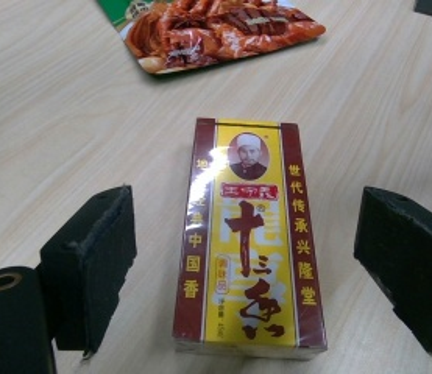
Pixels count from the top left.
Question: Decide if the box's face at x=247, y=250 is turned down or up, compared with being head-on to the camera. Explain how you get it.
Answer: Normal (right, down, forward): x=0.03, y=-0.59, z=-0.81
Result: Up

